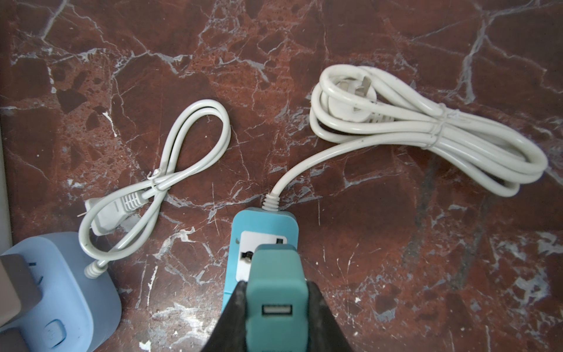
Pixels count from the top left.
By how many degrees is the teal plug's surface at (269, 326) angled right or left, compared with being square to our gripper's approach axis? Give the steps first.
Normal (right, down, forward): (0.07, -0.09, -0.99)
Fingers: (-0.04, -0.45, 0.89)
Result: Right by 2°
